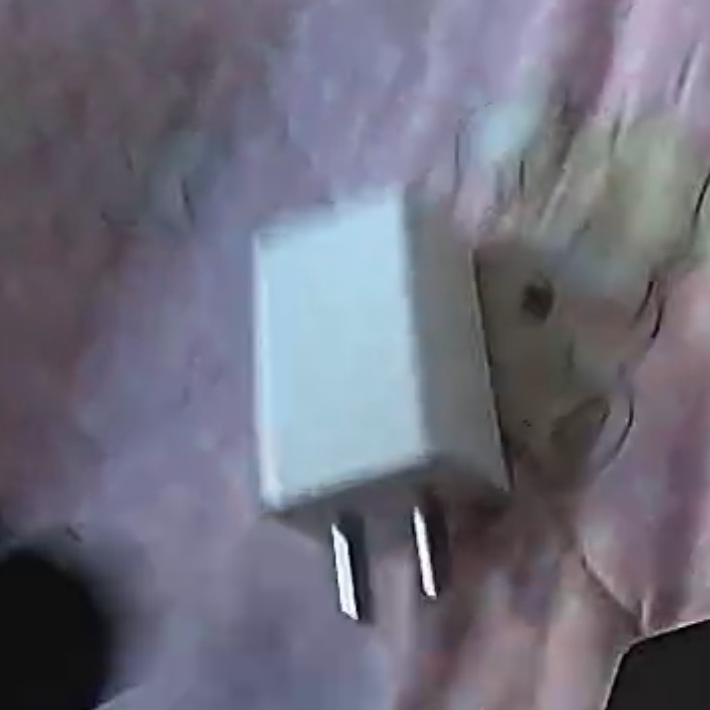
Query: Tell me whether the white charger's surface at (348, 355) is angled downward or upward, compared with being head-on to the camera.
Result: Up
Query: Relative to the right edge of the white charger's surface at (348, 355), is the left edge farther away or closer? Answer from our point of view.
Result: Farther away
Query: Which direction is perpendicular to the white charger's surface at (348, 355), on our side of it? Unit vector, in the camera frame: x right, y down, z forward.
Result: [-0.53, -0.38, -0.76]
